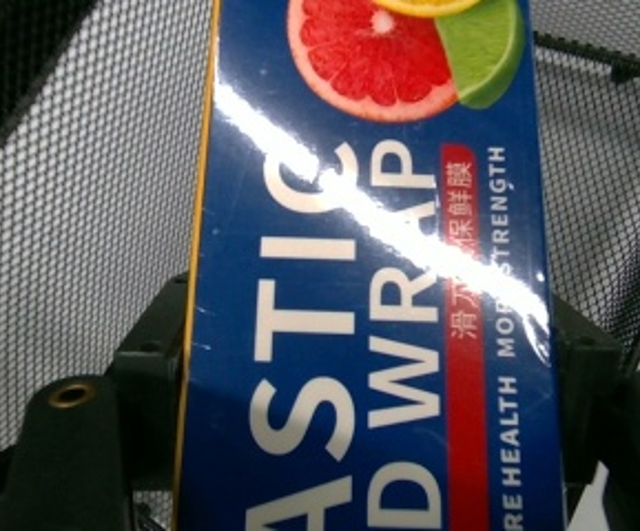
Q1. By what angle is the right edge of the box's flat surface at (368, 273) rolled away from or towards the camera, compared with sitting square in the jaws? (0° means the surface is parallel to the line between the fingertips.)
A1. 1° towards the camera

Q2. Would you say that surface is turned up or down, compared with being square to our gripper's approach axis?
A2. up

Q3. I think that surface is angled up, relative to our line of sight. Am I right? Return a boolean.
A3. true

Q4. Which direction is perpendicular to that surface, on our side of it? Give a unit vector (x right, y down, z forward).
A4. x=0.01, y=-0.21, z=-0.98

